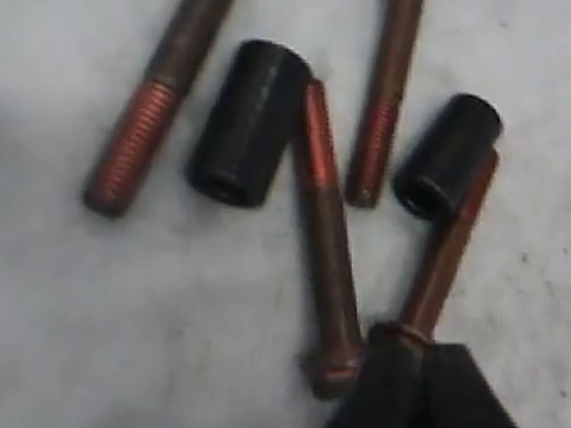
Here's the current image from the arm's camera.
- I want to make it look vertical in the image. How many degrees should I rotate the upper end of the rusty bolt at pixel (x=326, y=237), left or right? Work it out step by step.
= Ends: upper (x=307, y=81); lower (x=346, y=397)
Result: Turn it 7 degrees right.
